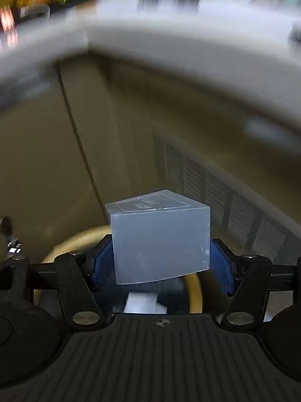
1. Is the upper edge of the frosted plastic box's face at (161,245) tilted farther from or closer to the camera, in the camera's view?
closer to the camera
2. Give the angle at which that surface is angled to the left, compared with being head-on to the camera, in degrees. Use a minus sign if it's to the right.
-7
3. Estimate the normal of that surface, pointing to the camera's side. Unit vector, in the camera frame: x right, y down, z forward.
x=0.07, y=0.11, z=-0.99
